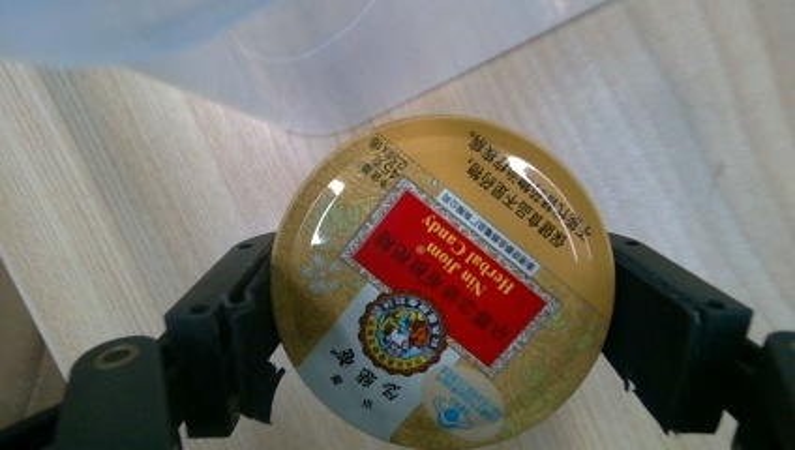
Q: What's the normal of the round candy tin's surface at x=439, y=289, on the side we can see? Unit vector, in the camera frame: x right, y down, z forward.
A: x=-0.04, y=0.13, z=-0.99
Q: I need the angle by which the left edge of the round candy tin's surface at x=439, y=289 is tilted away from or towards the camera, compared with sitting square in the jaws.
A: Away by 3 deg
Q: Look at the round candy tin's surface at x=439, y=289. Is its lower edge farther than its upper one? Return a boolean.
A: True
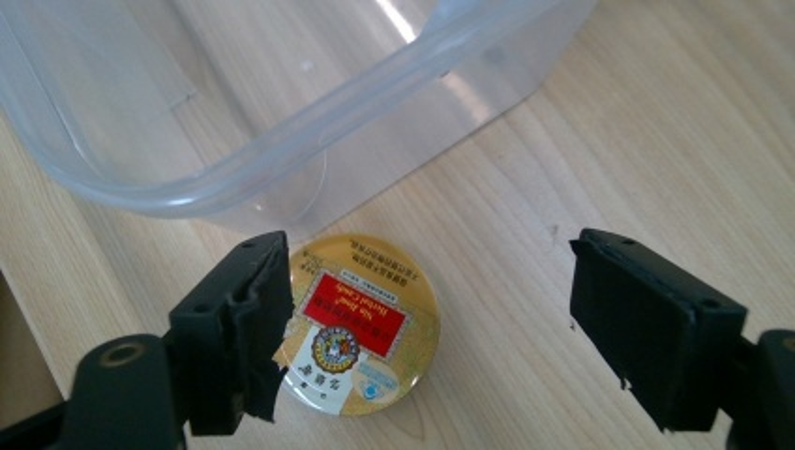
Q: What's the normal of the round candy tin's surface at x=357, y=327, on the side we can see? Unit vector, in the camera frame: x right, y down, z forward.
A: x=-0.01, y=-0.19, z=-0.98
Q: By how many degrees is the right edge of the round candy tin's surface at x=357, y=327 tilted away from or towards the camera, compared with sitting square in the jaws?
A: Towards by 1 deg
